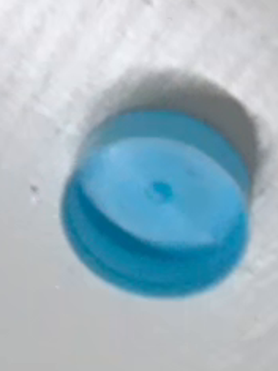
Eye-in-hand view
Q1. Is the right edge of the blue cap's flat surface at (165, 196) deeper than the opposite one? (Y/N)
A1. N

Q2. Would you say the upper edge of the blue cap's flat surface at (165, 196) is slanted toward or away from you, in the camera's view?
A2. Toward.

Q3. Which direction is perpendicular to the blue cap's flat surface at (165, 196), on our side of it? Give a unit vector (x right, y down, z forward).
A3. x=-0.16, y=0.62, z=-0.77

